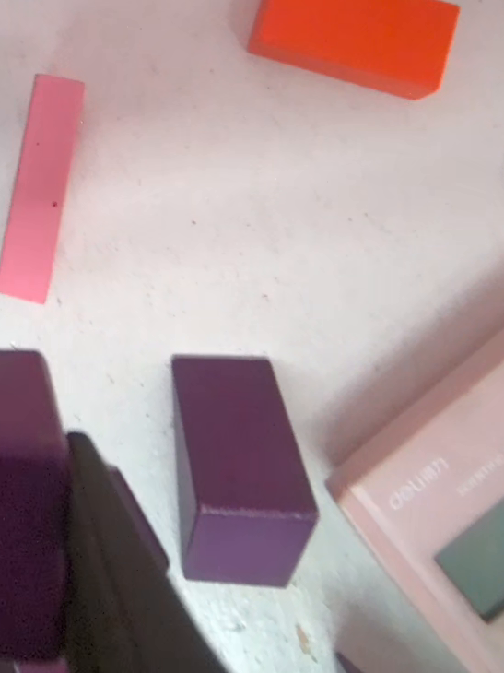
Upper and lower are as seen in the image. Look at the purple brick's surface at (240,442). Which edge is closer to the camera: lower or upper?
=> The lower edge
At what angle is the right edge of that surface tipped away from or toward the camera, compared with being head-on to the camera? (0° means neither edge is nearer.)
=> Away from the camera by 14°
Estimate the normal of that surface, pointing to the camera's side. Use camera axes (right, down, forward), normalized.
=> (0.21, -0.61, -0.77)
